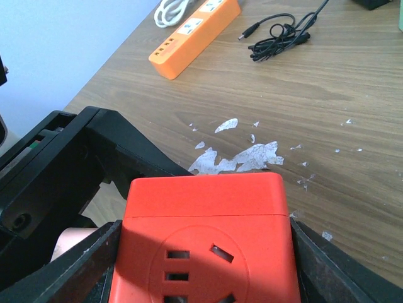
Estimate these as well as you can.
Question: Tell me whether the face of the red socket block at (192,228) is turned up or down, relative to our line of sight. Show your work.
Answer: Normal (right, down, forward): (-0.17, -0.51, -0.84)
Result: Up

